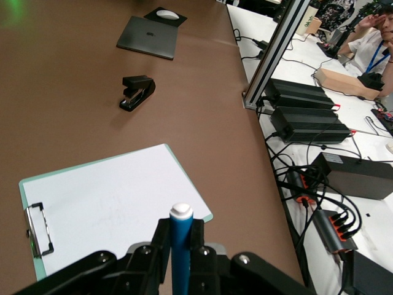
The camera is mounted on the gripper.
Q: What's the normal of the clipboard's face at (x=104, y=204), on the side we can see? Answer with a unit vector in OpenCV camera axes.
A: (0.26, -0.67, -0.69)
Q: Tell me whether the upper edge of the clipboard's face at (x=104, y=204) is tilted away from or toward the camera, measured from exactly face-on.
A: away
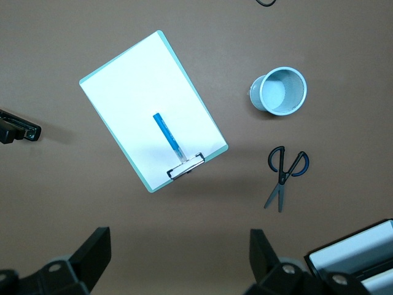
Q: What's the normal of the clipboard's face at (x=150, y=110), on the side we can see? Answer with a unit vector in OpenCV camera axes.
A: (-0.01, 0.16, -0.99)
